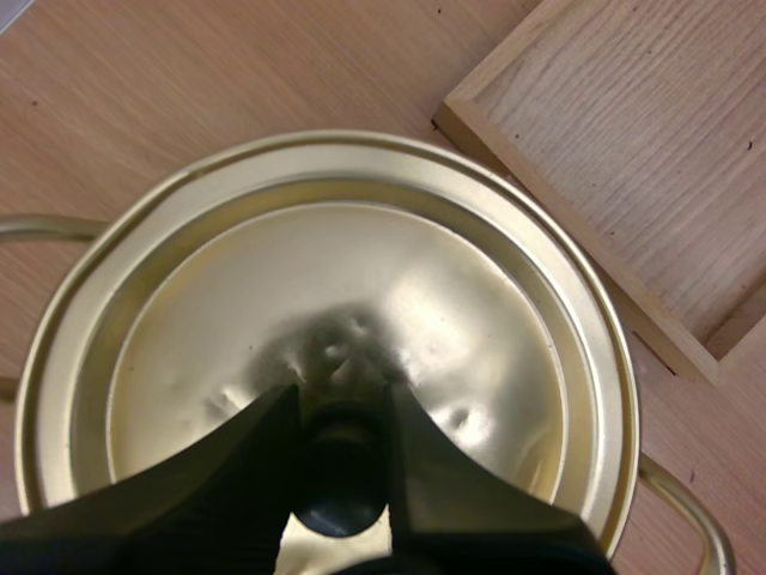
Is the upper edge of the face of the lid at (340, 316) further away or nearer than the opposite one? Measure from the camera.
nearer
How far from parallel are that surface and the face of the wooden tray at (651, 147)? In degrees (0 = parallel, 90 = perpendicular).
2°
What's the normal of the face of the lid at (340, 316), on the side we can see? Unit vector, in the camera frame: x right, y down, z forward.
(0.04, 0.09, -1.00)
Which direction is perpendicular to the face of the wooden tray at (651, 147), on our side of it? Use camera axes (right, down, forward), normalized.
(0.05, 0.06, -1.00)
